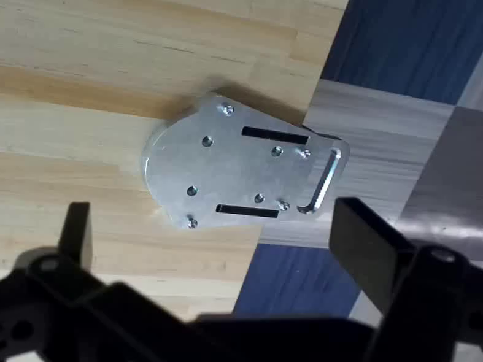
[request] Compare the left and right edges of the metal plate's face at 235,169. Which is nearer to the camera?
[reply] the left edge
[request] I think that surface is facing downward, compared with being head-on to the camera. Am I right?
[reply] yes
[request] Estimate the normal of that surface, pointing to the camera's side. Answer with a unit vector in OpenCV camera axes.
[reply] (0.42, 0.45, -0.79)
